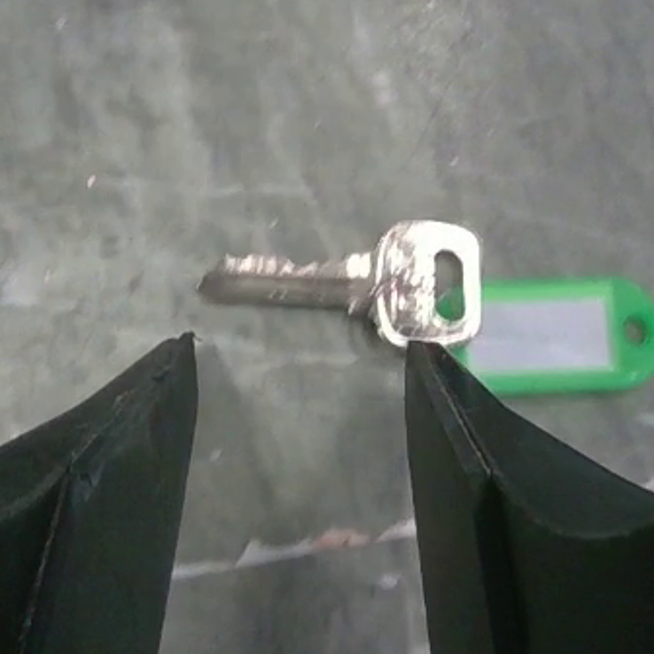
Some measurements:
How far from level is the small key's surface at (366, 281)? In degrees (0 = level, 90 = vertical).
3°
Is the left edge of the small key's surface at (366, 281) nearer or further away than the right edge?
nearer
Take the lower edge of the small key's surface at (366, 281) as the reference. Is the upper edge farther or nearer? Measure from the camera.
farther
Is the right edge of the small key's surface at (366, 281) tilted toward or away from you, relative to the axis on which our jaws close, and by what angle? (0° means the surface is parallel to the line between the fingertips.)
away by 8°
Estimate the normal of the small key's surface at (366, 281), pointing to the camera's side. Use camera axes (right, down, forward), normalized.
(0.13, -0.12, -0.98)
